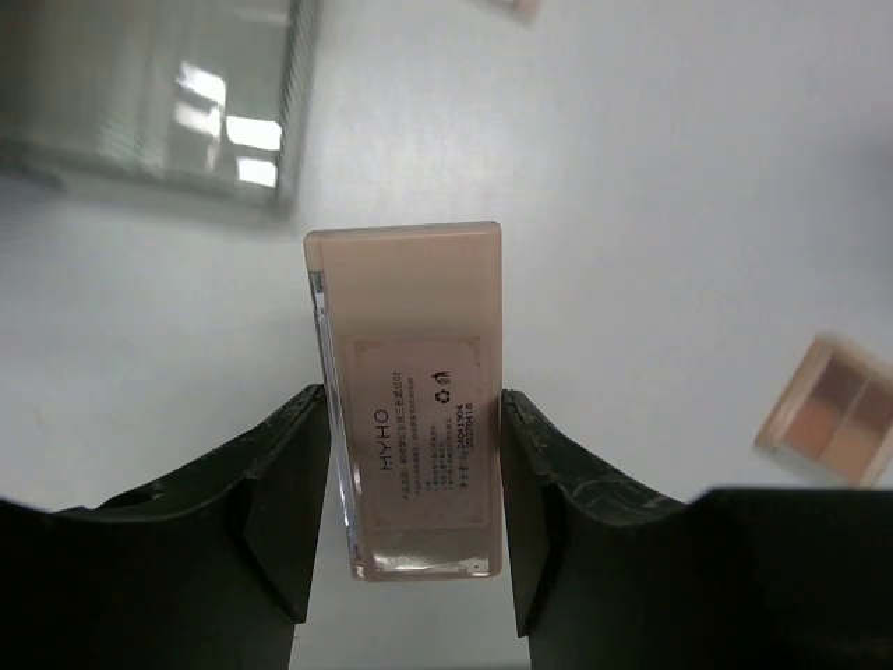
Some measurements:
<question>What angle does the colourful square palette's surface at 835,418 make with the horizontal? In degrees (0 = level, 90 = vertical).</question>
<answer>1°</answer>
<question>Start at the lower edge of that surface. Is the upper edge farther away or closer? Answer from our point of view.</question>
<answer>closer</answer>
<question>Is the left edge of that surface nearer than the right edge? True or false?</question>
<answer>true</answer>
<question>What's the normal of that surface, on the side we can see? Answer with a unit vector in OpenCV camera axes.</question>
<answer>[0.09, 0.12, -0.99]</answer>
